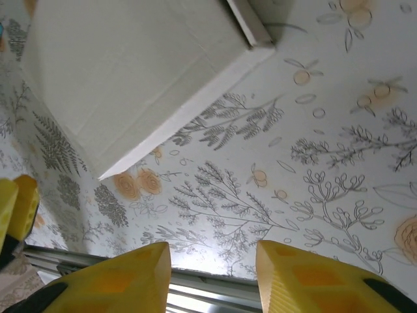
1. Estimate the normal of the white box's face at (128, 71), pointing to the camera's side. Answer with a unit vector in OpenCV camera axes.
[-0.50, 0.37, -0.78]
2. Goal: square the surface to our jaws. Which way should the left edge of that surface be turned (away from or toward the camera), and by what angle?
turn it toward the camera by 30°
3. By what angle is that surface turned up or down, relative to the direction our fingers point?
0°
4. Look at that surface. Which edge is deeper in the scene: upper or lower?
lower
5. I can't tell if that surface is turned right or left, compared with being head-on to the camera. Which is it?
left
